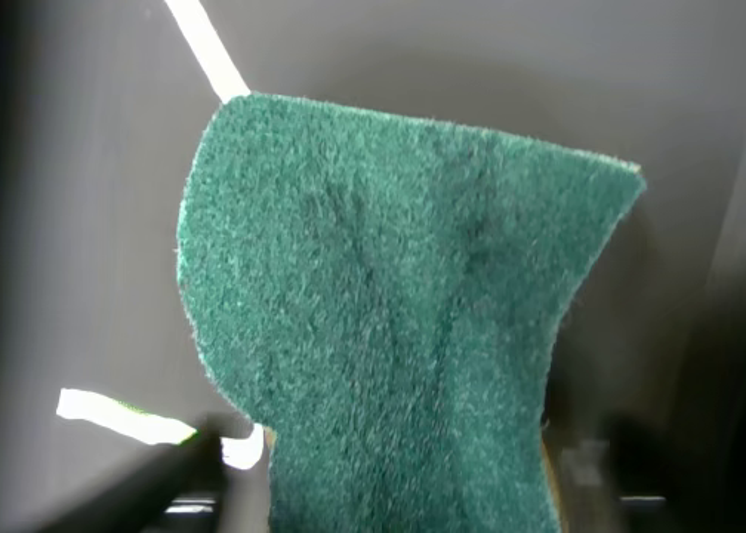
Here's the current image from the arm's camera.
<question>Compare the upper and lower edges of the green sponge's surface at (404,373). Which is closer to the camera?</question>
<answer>the upper edge</answer>
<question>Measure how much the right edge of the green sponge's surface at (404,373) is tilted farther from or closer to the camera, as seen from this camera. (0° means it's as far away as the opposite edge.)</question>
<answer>4 degrees closer to the camera</answer>
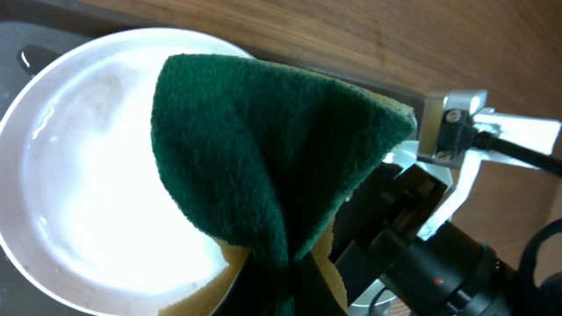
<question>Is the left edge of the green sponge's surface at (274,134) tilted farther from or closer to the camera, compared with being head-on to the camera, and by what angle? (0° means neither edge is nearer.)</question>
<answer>4 degrees farther from the camera</answer>
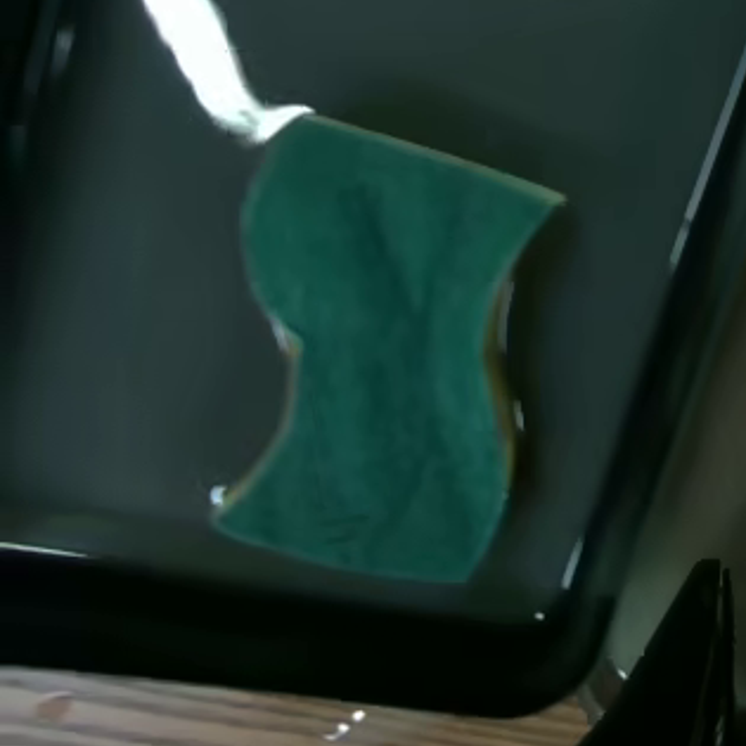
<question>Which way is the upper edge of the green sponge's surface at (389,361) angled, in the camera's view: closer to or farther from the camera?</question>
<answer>closer to the camera</answer>
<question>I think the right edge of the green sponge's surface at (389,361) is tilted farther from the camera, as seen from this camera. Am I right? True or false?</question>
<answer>false</answer>
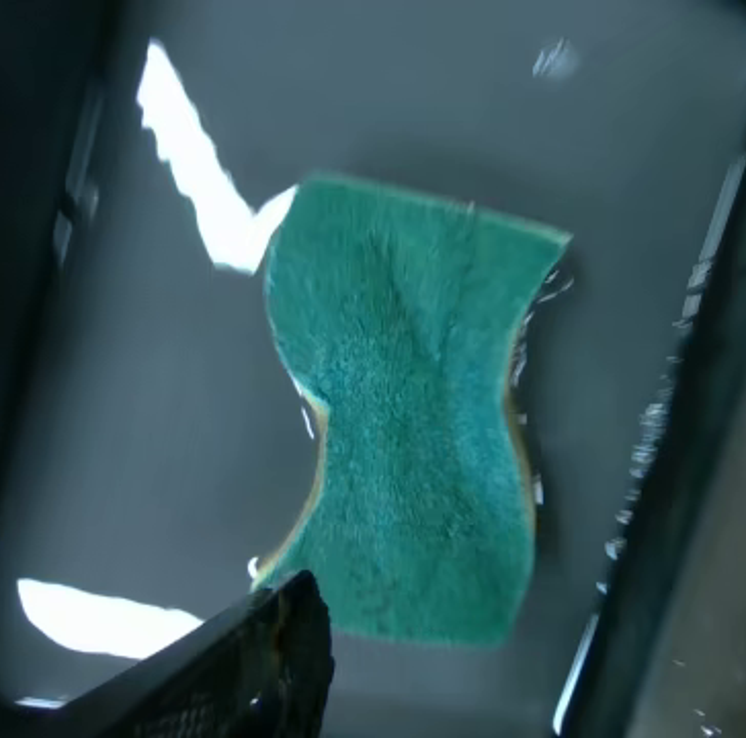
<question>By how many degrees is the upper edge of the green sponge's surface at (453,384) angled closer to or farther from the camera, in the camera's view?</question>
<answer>6 degrees closer to the camera</answer>
